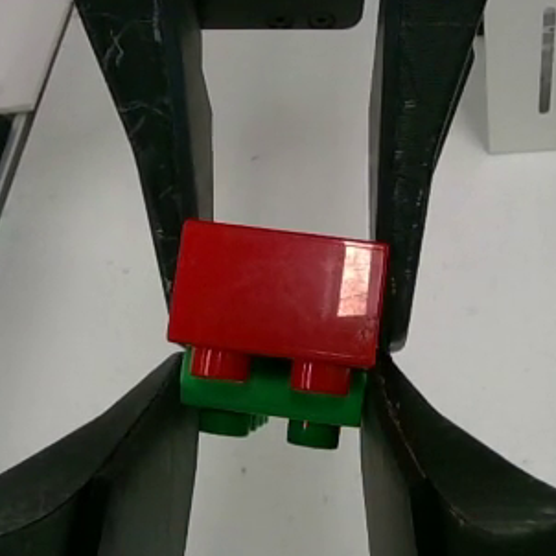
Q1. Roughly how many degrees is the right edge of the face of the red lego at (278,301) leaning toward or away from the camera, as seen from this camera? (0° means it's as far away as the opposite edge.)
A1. 5° toward.

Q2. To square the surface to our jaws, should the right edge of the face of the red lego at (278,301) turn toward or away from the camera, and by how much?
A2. Turn it 2° away from the camera.

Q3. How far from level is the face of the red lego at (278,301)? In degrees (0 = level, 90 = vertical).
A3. 24°.

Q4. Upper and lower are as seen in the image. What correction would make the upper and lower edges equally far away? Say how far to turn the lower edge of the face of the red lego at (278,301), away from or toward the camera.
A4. Turn it 7° away from the camera.

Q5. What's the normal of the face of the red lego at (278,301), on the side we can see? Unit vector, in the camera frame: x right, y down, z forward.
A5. [-0.08, -0.15, -0.99]

